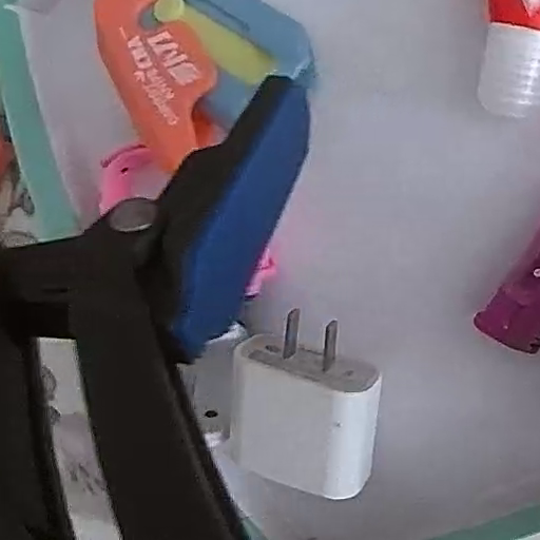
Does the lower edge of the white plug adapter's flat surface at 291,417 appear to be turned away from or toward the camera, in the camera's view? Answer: Away from the camera.
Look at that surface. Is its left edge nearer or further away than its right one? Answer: Further away.
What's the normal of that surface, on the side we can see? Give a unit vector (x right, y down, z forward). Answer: (-0.44, 0.23, -0.87)
